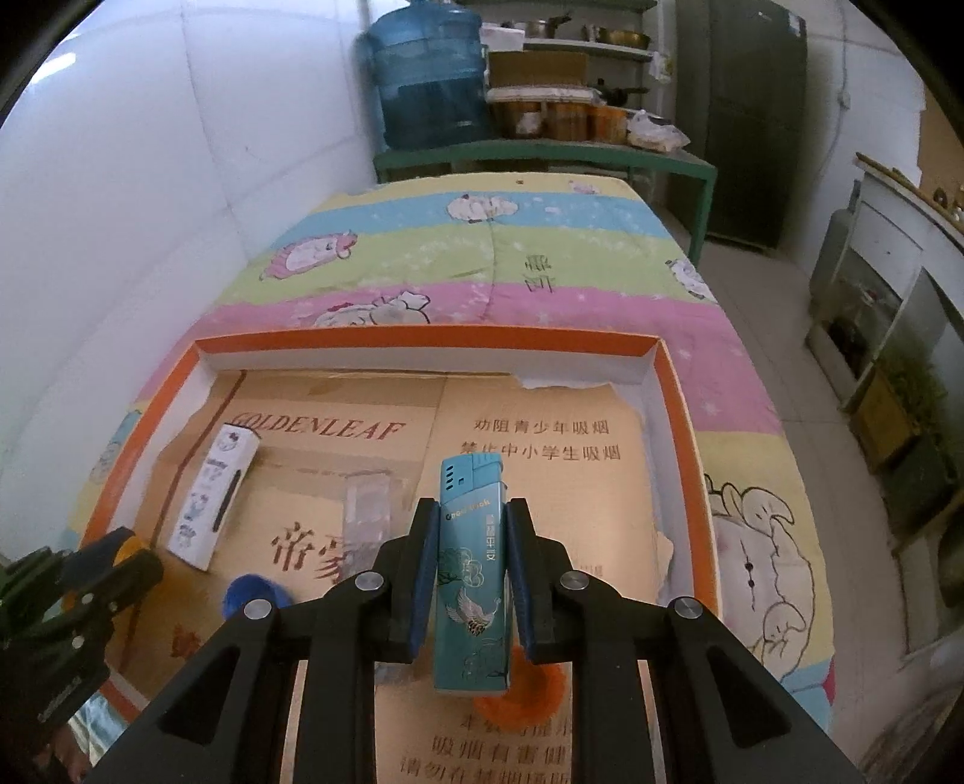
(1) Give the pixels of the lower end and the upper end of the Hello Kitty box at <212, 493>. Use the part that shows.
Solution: <184, 562> and <245, 426>
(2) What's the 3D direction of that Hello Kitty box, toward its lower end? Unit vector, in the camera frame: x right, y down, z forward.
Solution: [-0.19, 0.76, -0.61]
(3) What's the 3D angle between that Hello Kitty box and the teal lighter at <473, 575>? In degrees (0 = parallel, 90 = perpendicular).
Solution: 12°
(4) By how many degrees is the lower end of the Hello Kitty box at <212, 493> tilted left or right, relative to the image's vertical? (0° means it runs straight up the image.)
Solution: left by 24°
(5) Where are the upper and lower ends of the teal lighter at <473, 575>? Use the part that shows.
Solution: <473, 453> and <472, 696>
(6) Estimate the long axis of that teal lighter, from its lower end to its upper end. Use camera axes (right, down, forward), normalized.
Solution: [-0.01, -0.80, 0.60]
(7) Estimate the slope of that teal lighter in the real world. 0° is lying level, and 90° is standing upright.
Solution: 7°
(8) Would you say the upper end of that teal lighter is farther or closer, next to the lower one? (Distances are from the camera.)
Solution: farther
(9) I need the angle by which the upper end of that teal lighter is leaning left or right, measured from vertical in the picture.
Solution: 0°
